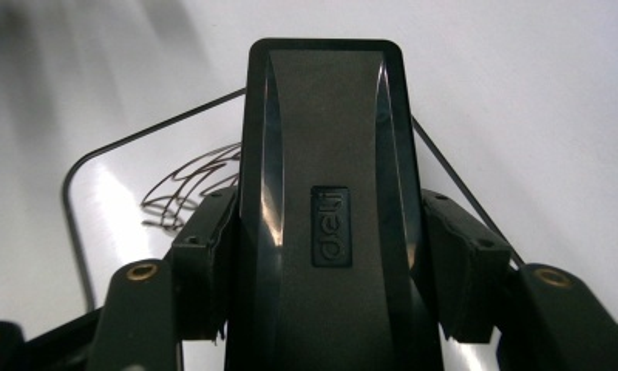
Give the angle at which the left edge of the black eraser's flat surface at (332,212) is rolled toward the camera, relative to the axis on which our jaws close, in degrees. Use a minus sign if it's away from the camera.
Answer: -2
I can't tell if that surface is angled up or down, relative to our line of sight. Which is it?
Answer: up
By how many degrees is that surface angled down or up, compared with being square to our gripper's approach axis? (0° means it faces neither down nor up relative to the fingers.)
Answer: 36° up
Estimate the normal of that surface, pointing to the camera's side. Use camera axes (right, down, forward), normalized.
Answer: x=0.02, y=-0.32, z=-0.95
